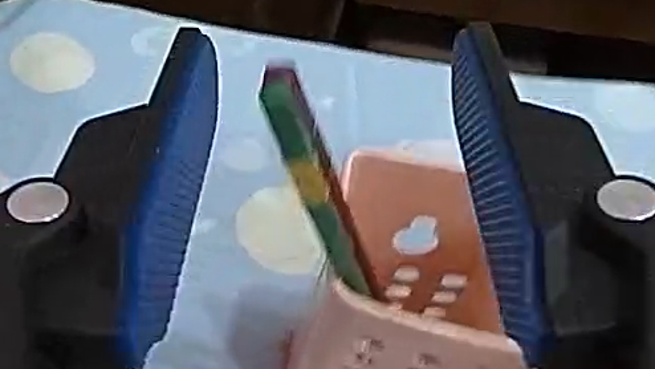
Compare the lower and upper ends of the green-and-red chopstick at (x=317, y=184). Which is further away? lower
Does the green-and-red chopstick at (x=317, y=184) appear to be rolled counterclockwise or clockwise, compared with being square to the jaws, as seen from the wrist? CCW
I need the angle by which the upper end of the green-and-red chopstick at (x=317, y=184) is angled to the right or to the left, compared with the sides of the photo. left by 21 degrees
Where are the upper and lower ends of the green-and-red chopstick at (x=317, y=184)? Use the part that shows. (x=272, y=64) and (x=364, y=302)
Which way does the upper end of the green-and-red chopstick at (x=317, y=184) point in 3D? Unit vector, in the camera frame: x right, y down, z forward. [-0.21, -0.59, -0.78]
